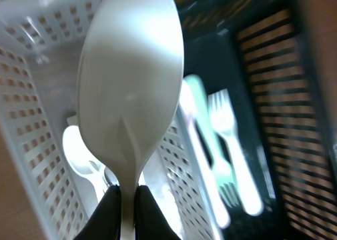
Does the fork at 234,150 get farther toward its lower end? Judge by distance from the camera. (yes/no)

yes

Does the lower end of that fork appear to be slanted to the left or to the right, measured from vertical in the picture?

to the right

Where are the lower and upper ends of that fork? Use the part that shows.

257,215 and 213,93

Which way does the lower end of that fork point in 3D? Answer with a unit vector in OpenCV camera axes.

(0.36, 0.91, 0.19)

